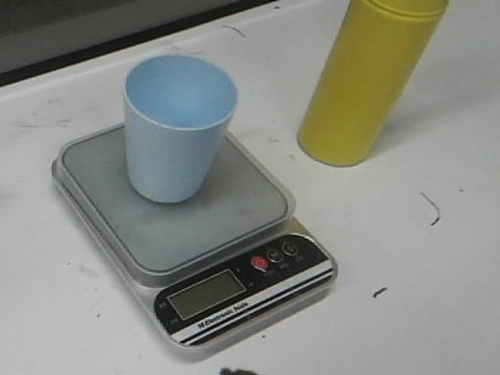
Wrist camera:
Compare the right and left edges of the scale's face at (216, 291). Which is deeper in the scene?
Right.

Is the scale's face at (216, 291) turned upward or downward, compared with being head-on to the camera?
Up.

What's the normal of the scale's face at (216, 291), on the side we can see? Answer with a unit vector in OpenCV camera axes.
x=0.30, y=-0.62, z=-0.73

